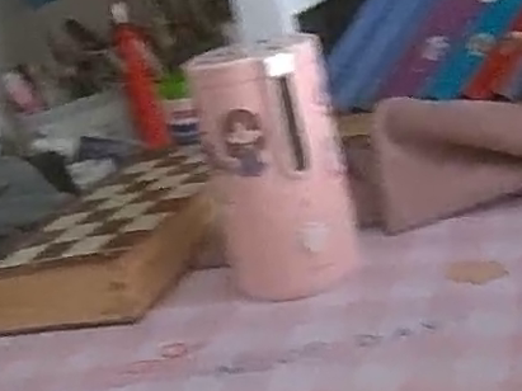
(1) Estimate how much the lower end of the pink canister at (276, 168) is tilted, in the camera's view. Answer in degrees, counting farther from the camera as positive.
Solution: 16
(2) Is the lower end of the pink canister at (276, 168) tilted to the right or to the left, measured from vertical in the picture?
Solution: To the right
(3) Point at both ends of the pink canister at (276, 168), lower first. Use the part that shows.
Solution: (305, 295) and (248, 42)
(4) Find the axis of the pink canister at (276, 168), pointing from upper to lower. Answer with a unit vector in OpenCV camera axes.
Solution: x=0.23, y=0.93, z=0.30
